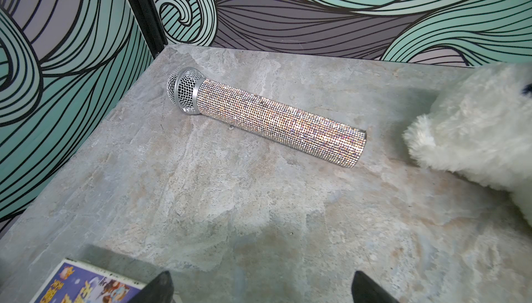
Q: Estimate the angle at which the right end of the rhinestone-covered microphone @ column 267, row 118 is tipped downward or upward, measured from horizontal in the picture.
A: Downward by 19 degrees.
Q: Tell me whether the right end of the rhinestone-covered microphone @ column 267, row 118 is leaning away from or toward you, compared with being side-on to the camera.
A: Toward me.
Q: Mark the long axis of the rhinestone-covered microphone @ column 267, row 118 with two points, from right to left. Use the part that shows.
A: column 362, row 151 and column 166, row 84
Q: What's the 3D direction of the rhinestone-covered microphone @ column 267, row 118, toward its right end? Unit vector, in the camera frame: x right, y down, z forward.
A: (0.92, 0.33, -0.20)
